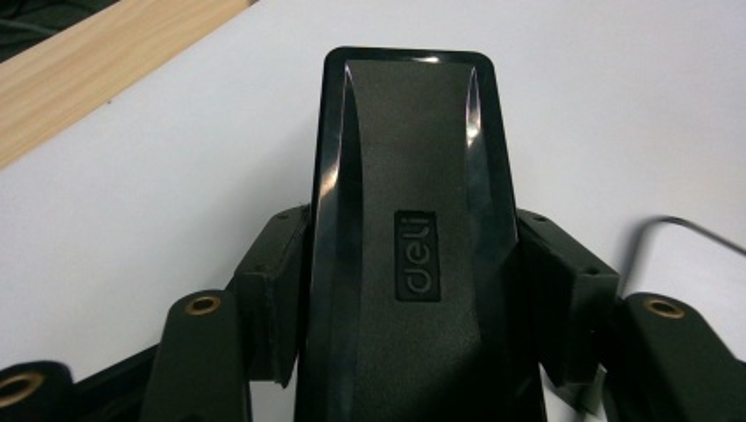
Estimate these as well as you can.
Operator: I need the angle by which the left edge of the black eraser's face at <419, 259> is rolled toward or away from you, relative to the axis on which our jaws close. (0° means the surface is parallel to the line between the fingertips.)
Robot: 3 degrees toward
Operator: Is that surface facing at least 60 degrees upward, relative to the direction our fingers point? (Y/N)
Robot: N
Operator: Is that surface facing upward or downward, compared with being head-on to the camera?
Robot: Up
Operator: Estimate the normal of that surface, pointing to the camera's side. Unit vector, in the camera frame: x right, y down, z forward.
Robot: (0.06, -0.42, -0.90)
